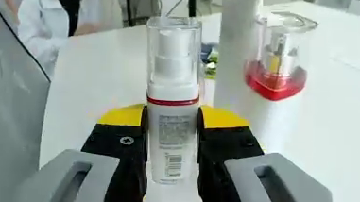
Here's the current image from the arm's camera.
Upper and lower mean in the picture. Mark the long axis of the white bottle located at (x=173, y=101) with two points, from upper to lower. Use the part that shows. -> (x=174, y=17) and (x=172, y=183)
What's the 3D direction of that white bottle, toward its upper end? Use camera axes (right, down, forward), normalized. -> [0.02, -0.85, -0.53]
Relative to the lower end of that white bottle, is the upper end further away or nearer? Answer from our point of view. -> Nearer
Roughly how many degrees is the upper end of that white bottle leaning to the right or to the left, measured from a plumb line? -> 3 degrees right
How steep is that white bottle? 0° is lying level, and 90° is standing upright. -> 82 degrees
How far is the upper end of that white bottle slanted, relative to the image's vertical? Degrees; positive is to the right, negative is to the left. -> 1
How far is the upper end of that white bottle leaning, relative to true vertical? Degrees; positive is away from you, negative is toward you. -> 8
